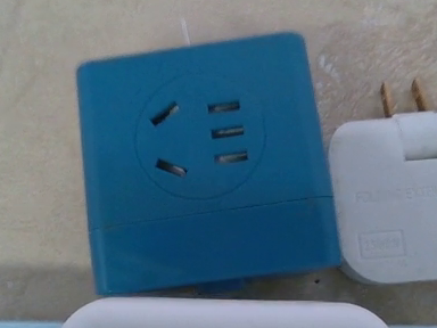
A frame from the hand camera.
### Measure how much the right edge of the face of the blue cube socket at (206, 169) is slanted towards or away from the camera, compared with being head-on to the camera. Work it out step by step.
Normal (right, down, forward): x=-0.04, y=-0.27, z=-0.96
Result: Towards the camera by 4°.

